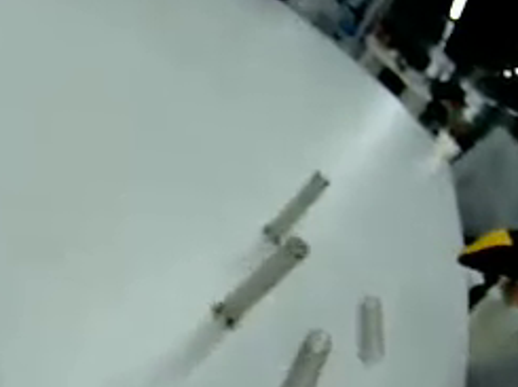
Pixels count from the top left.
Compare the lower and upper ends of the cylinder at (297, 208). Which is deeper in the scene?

Lower

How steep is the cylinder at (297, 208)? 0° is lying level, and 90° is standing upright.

88 deg

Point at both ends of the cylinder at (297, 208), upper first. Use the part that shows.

(323, 176) and (269, 239)

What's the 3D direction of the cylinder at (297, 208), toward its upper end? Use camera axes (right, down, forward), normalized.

(0.58, -0.69, -0.44)

